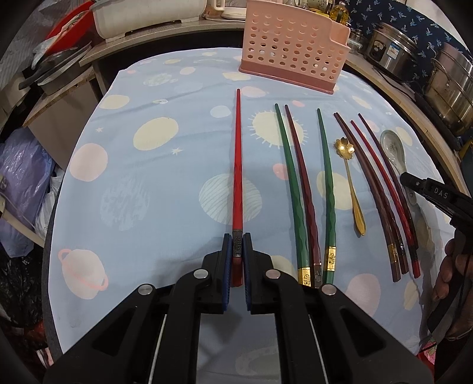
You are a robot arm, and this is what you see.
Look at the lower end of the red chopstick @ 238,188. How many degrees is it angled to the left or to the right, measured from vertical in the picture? 0 deg
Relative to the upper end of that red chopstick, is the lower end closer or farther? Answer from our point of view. Closer
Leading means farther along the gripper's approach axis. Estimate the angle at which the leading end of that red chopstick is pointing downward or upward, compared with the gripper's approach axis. Upward by 42 deg
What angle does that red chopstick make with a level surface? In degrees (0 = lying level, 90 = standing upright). 2 deg
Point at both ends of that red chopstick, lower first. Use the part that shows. 237,287 and 238,88
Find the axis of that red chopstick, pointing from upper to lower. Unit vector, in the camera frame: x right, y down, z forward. [-0.01, 0.85, -0.53]
